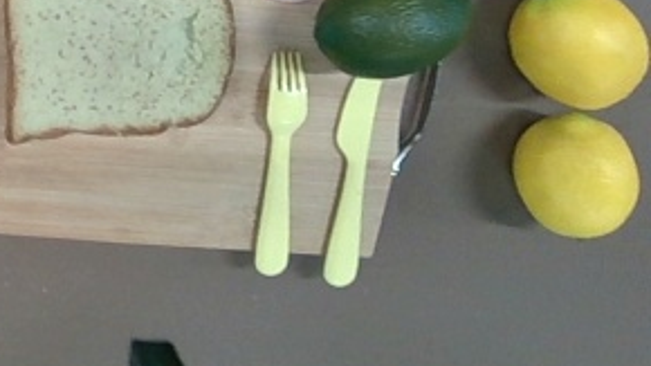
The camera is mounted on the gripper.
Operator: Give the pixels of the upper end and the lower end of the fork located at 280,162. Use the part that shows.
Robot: 291,52 and 268,275
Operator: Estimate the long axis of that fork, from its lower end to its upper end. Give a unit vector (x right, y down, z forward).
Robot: [0.13, -0.90, -0.42]
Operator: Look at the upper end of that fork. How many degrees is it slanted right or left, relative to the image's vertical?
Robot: 6° right.
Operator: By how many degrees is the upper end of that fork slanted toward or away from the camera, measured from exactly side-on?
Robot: 24° toward the camera.
